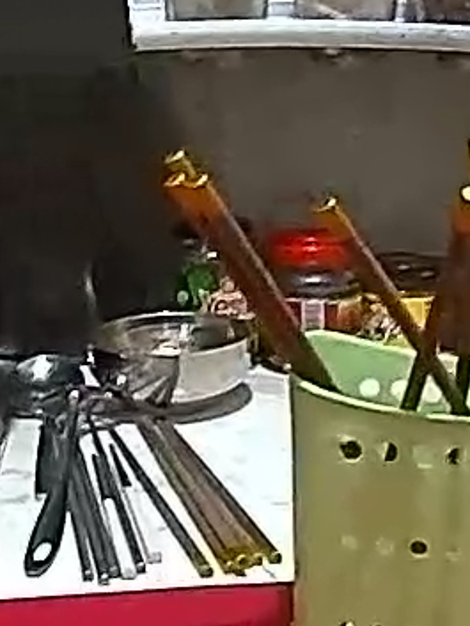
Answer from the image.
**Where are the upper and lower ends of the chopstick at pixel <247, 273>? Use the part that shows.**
<168, 155> and <323, 393>

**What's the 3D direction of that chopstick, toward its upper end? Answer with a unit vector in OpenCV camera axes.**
[-0.44, -0.67, -0.60]

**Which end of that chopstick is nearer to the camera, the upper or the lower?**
The upper end

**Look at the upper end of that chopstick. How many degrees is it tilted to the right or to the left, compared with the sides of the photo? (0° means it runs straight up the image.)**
To the left by 33 degrees

